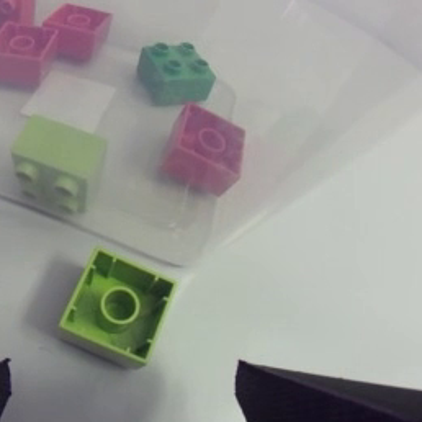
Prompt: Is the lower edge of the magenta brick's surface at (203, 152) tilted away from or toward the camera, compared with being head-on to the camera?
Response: away from the camera

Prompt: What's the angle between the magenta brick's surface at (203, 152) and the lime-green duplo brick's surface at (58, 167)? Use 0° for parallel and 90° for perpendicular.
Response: 2 deg

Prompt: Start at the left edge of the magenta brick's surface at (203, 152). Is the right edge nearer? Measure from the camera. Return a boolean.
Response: true

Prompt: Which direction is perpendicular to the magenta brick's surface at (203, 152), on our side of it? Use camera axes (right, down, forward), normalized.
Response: x=-0.22, y=0.85, z=-0.49

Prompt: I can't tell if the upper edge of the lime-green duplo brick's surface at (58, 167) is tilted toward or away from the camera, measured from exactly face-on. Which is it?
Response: toward the camera

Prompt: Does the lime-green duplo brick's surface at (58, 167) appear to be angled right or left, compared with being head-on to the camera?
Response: left

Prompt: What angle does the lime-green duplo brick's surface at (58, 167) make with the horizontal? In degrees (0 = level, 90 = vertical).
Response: 85 deg

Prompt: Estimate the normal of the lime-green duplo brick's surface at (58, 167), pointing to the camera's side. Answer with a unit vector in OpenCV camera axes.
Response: x=-0.22, y=0.83, z=-0.51

